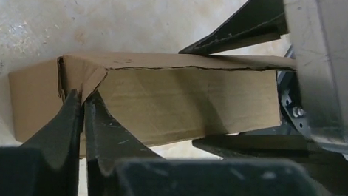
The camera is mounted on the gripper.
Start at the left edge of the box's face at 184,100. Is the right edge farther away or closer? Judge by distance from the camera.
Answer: farther away
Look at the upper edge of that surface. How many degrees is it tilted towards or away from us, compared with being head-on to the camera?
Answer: 13° towards
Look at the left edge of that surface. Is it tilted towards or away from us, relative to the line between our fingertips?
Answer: towards
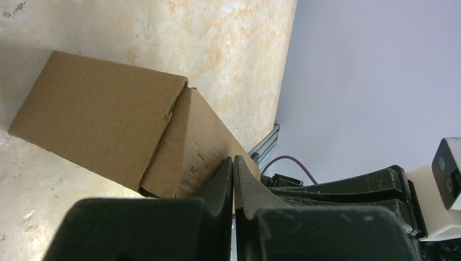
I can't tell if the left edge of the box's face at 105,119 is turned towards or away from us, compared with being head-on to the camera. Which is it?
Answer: away
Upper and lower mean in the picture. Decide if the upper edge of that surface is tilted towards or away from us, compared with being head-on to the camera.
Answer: away
